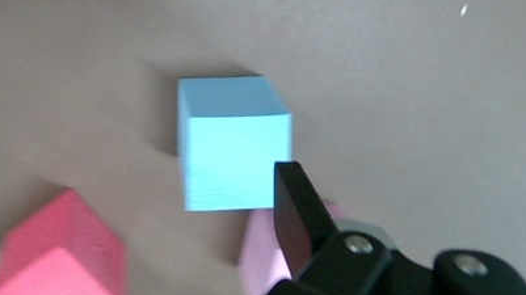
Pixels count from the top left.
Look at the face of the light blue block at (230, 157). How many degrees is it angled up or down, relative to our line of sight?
down by 29°
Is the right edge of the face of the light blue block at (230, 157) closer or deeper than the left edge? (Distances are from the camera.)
deeper
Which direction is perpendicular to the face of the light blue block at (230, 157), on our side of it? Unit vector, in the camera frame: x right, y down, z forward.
[0.20, 0.46, -0.87]
